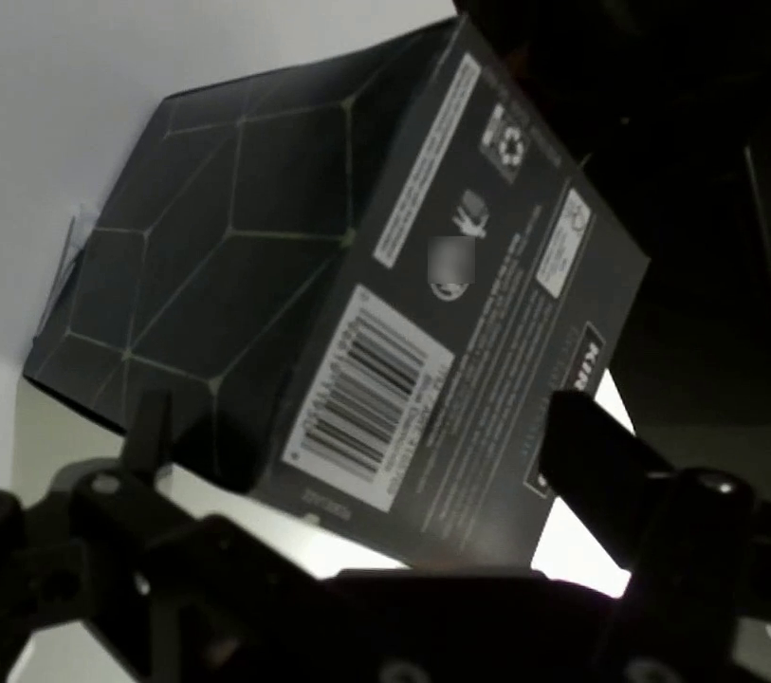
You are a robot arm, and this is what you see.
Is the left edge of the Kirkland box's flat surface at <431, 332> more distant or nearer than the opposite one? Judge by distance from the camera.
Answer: Nearer
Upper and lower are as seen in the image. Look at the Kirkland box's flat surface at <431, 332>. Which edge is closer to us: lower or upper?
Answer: Upper
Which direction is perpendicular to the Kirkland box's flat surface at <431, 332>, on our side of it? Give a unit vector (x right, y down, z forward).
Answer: [0.71, 0.16, -0.68]
